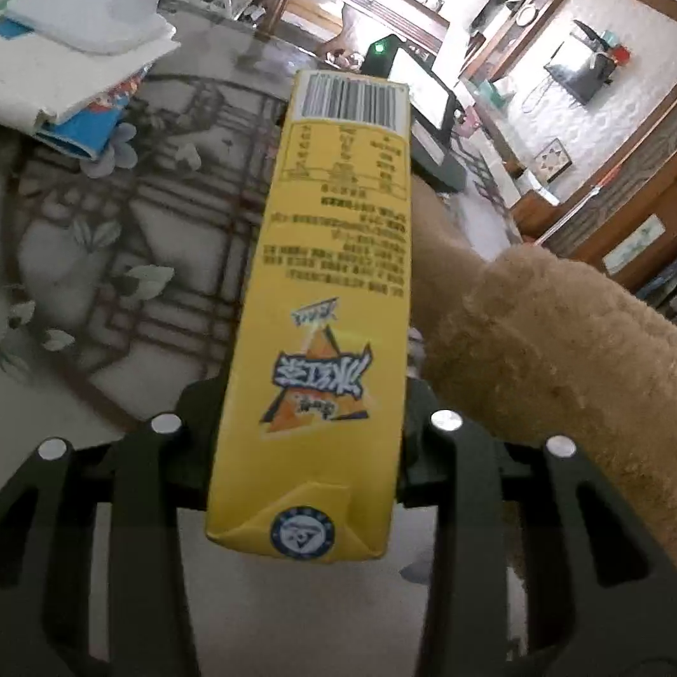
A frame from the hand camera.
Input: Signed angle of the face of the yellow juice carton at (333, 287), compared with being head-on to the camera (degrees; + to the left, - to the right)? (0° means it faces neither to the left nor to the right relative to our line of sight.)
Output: -5
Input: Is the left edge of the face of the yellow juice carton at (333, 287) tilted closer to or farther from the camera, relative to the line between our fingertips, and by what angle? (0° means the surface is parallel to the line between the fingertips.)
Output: 1° closer to the camera.
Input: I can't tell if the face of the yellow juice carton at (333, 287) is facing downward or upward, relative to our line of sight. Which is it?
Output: Upward.
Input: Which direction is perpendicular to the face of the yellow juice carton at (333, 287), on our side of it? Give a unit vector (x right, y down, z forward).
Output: x=0.10, y=-0.20, z=-0.97
